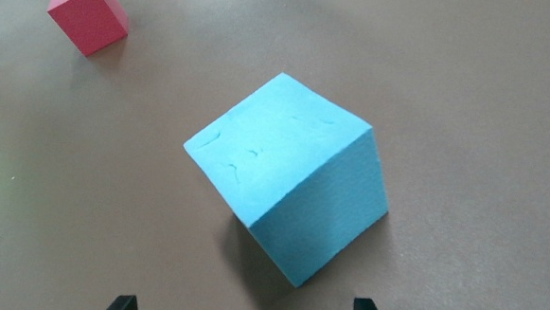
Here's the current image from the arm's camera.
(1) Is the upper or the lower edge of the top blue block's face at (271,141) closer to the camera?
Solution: Lower
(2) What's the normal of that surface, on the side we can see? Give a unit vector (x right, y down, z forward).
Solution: [-0.32, -0.63, -0.71]
